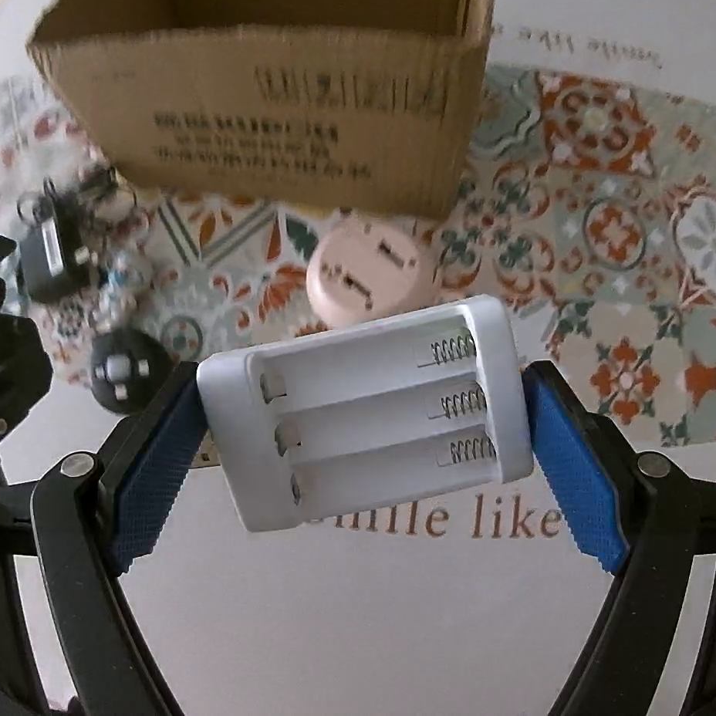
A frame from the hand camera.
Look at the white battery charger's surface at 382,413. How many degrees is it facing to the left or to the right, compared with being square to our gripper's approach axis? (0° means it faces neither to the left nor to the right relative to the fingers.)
1° left
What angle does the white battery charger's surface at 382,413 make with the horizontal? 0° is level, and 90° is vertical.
21°
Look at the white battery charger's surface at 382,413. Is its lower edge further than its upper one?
yes
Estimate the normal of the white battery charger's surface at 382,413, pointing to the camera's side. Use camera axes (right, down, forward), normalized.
x=-0.02, y=0.16, z=-0.99
